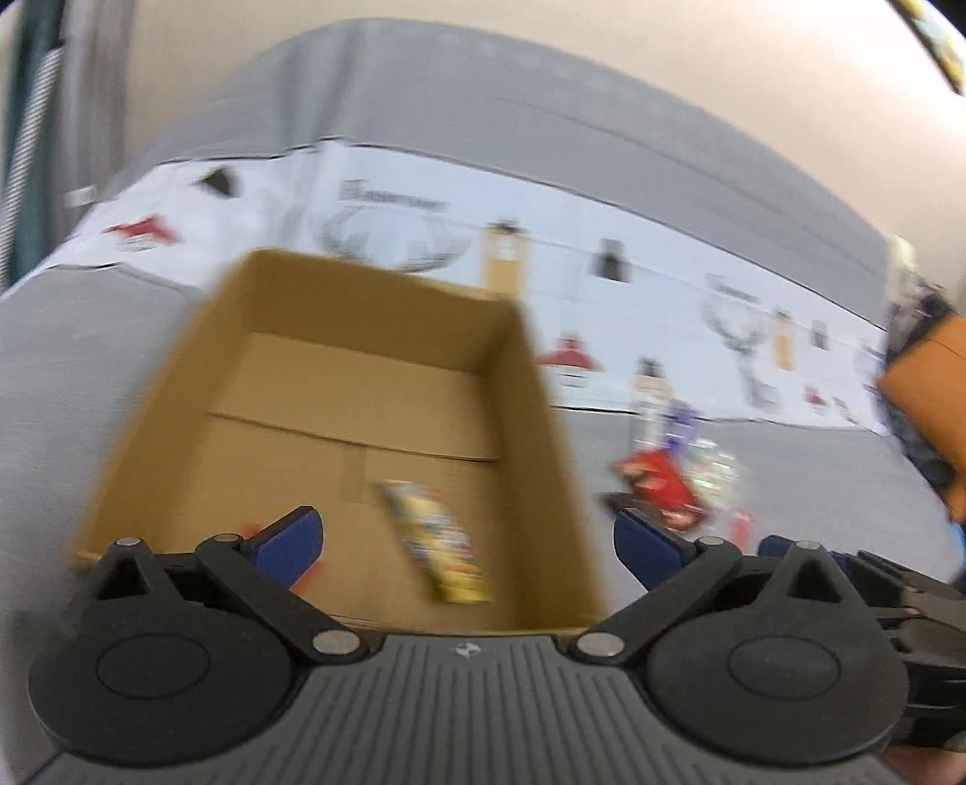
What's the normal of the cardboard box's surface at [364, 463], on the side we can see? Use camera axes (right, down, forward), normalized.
(0.30, -0.72, -0.63)
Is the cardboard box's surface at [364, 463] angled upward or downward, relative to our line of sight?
up
